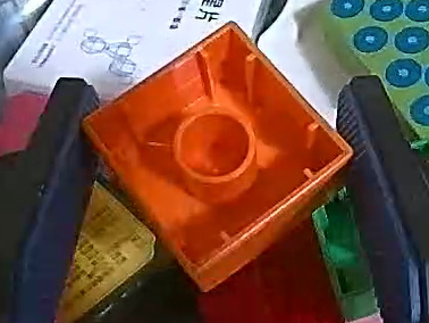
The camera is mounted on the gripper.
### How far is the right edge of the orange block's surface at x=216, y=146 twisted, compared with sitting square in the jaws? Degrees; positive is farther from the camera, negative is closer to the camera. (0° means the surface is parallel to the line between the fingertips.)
-3

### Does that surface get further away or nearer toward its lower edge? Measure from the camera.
Nearer

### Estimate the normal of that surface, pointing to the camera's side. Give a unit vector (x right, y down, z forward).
(-0.07, -0.25, -0.97)

